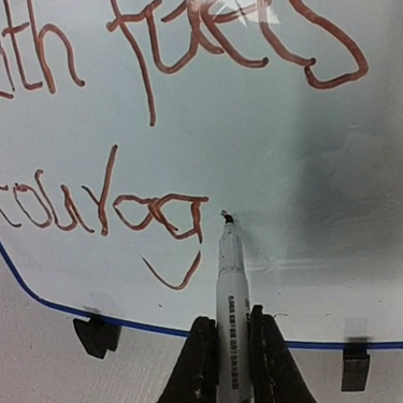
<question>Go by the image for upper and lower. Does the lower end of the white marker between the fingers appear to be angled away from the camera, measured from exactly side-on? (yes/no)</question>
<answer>no</answer>
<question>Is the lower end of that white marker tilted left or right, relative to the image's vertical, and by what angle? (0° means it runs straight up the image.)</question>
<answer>right by 1°</answer>
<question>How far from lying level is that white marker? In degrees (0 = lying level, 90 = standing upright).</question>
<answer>36°</answer>
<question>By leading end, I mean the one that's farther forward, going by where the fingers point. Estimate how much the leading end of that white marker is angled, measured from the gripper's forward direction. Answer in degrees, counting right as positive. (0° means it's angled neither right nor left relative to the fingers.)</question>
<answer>-1</answer>
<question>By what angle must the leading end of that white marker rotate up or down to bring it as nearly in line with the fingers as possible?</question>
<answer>turn it up by 5°</answer>
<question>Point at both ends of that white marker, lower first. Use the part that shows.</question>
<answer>(235,402) and (230,211)</answer>
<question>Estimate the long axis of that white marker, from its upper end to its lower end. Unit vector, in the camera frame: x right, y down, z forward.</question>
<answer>[-0.06, 0.51, -0.86]</answer>
